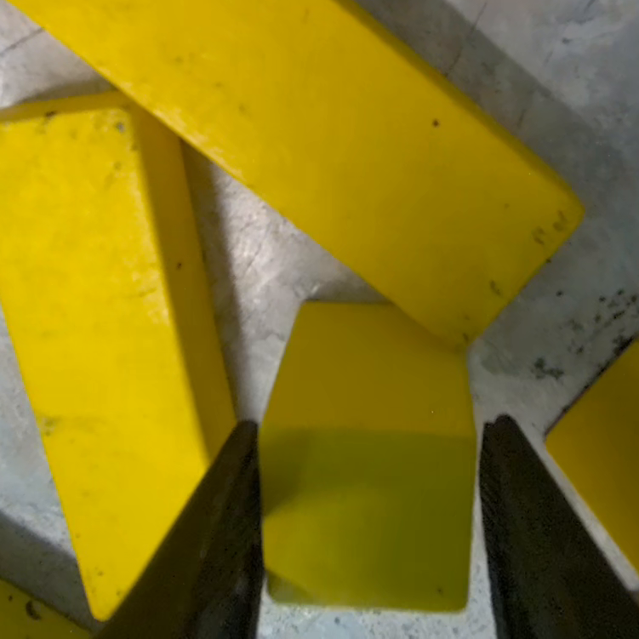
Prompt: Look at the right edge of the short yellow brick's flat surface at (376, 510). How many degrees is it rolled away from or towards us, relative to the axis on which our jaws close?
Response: 2 degrees towards

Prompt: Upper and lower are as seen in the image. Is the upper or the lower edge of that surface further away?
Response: Lower

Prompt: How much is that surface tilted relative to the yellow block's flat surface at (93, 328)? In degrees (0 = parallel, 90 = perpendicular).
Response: 4 degrees

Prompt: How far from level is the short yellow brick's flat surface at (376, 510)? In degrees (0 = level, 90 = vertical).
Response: 4 degrees

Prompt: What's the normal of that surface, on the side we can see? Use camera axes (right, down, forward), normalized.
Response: (-0.10, 0.47, -0.87)

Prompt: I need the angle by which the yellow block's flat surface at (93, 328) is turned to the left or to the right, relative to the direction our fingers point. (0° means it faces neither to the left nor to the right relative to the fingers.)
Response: 0 degrees

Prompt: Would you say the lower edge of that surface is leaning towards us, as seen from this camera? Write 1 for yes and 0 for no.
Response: 0

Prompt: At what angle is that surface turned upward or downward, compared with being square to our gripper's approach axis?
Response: 12 degrees up

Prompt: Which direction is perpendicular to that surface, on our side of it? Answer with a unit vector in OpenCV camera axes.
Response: (-0.06, 0.53, -0.84)

